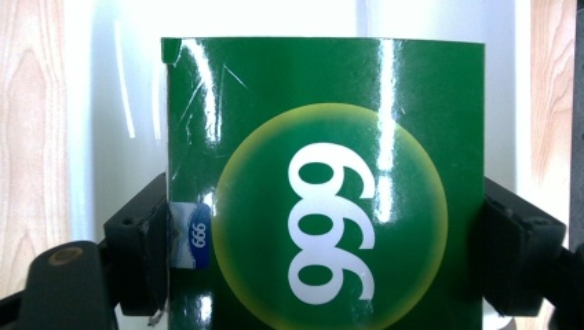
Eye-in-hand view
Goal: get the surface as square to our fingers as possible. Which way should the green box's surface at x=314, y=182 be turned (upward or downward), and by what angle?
turn it 15° downward
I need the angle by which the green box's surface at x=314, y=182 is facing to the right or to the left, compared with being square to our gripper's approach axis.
1° to the right
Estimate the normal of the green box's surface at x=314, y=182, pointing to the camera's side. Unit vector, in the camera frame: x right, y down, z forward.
x=0.02, y=0.05, z=-1.00
